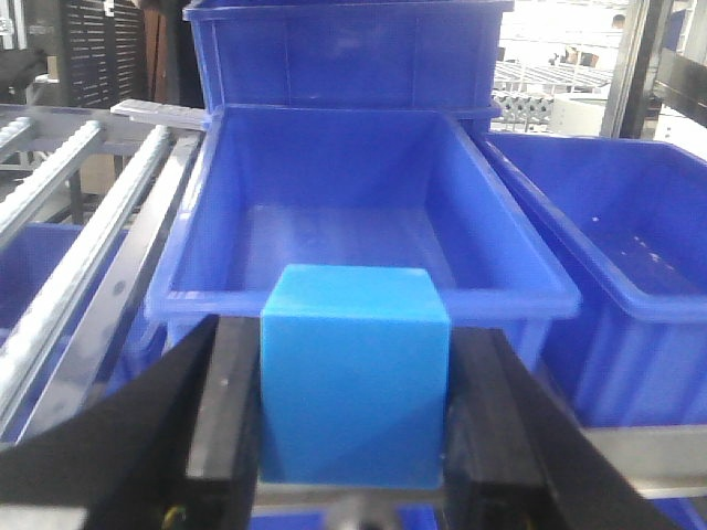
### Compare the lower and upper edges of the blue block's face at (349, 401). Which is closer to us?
Upper

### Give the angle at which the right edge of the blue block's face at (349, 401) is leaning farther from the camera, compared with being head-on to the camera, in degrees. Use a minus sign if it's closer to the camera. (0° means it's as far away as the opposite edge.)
0

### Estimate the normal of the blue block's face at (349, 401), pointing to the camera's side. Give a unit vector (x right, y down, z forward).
[0.01, 0.39, -0.92]

